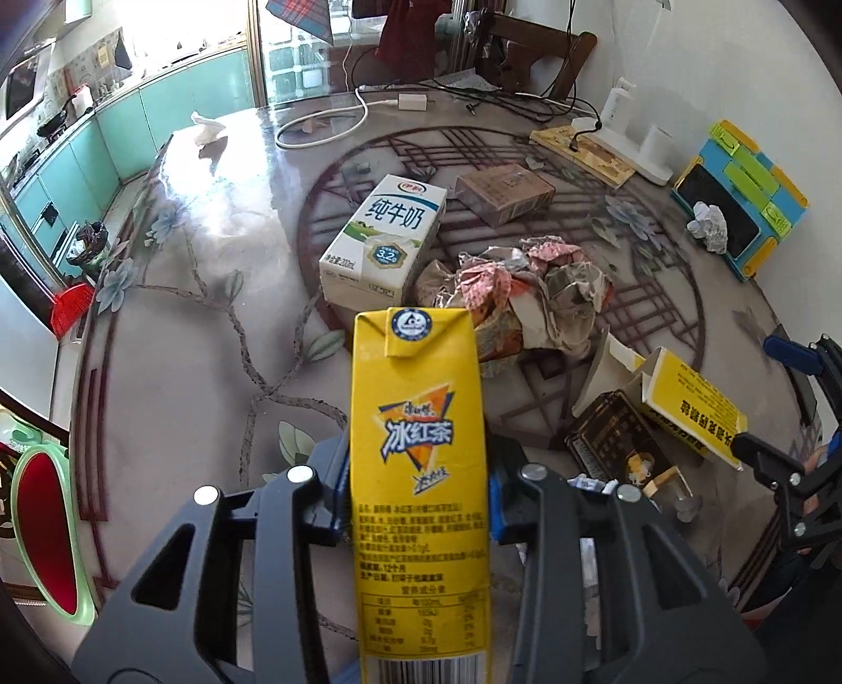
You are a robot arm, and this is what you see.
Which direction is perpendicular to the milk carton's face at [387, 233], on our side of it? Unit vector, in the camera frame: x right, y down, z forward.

x=0.13, y=-0.49, z=-0.86

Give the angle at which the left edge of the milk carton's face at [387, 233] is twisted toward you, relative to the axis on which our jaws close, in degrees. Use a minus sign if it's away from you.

6

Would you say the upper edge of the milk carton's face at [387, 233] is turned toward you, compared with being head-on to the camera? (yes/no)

no

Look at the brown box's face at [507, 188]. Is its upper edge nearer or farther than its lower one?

farther

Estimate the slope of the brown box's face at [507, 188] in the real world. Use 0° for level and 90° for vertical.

1 deg

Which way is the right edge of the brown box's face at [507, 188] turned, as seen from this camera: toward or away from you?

away from me

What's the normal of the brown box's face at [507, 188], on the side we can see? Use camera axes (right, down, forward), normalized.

x=0.08, y=-0.49, z=-0.87

